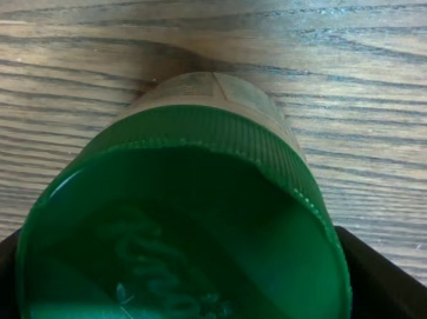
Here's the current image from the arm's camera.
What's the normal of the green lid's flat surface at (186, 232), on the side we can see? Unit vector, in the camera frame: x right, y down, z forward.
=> x=-0.01, y=0.26, z=-0.96
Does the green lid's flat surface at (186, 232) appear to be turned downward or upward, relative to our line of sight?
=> downward
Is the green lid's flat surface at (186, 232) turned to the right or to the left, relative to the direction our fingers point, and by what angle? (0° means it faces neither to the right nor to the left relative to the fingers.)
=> 3 degrees to the left
